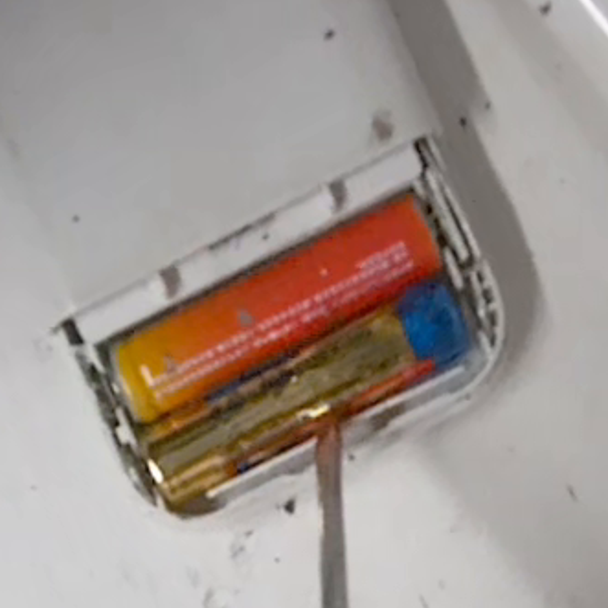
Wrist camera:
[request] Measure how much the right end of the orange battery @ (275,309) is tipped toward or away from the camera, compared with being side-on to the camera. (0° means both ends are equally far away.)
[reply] 0 degrees
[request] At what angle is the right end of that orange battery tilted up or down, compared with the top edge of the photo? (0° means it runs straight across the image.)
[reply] Up by 29 degrees
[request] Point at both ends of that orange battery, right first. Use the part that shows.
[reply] (429,225) and (122,393)
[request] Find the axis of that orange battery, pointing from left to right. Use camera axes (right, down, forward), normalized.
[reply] x=0.89, y=-0.46, z=0.02
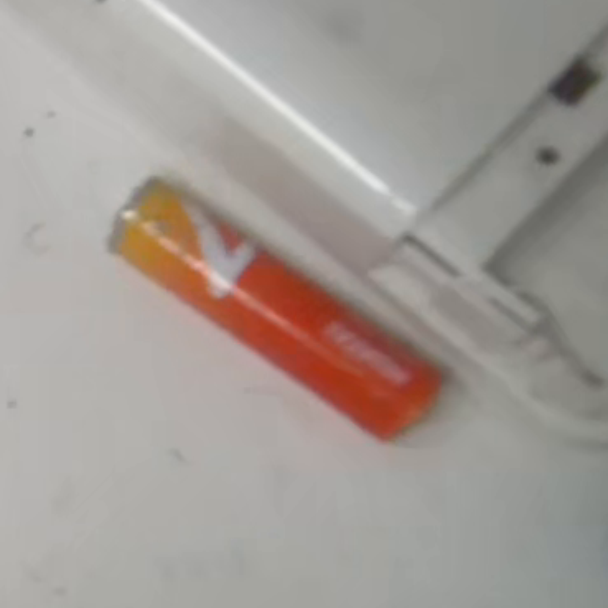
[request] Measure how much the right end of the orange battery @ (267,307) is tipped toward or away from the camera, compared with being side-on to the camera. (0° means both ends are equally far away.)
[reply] Away from the camera by 1 degree
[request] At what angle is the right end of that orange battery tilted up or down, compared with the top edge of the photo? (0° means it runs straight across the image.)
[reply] Down by 35 degrees
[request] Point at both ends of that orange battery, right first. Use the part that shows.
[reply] (422,416) and (125,207)
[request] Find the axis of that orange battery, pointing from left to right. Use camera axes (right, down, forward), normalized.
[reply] x=0.79, y=0.61, z=0.03
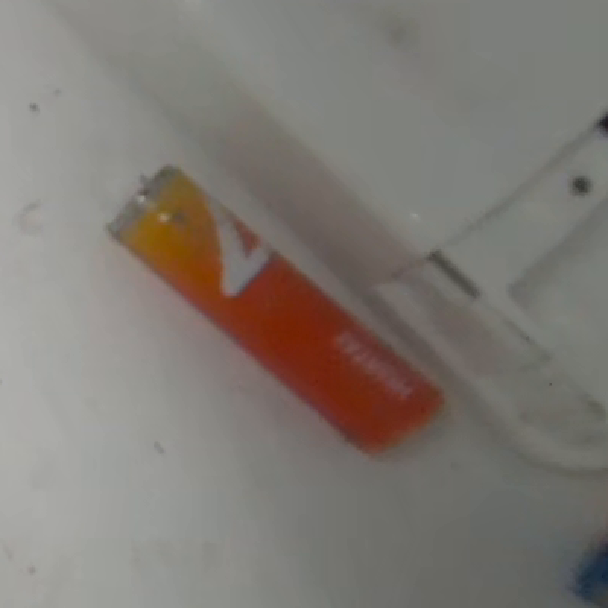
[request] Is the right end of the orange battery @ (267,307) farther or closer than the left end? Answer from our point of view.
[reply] Farther
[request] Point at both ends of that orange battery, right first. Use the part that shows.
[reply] (414,430) and (135,195)
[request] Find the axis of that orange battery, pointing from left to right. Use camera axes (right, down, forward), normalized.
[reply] x=0.68, y=0.69, z=0.25
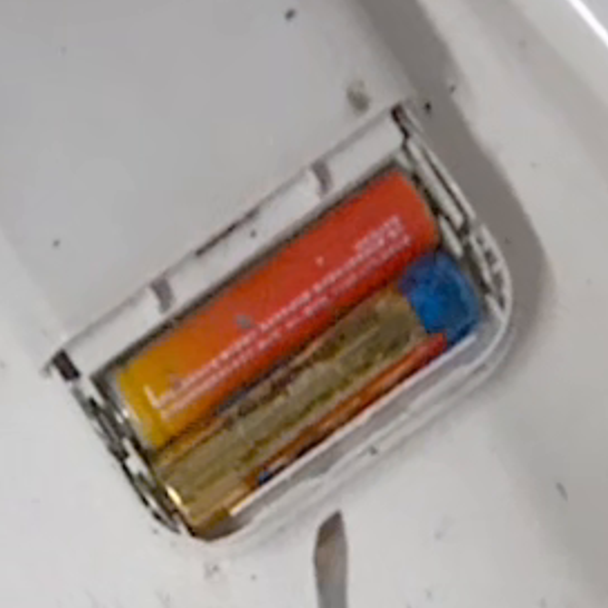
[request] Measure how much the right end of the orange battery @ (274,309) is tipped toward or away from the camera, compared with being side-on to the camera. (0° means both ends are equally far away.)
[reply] Away from the camera by 3 degrees
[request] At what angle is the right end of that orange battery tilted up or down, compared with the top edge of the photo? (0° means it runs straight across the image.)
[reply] Up by 37 degrees
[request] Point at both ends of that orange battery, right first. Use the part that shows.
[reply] (423,196) and (126,419)
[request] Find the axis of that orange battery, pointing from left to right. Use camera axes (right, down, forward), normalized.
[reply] x=0.82, y=-0.57, z=0.08
